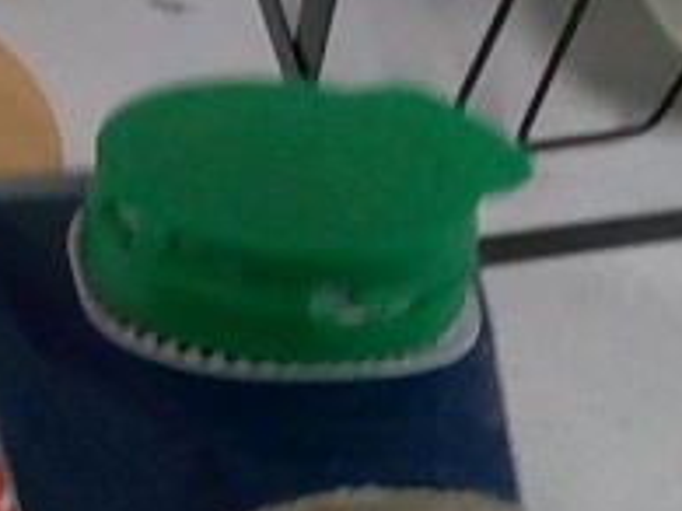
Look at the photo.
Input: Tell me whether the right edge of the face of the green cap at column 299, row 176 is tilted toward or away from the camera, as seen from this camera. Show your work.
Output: Normal (right, down, forward): [0.13, -0.88, -0.46]
Result: away from the camera
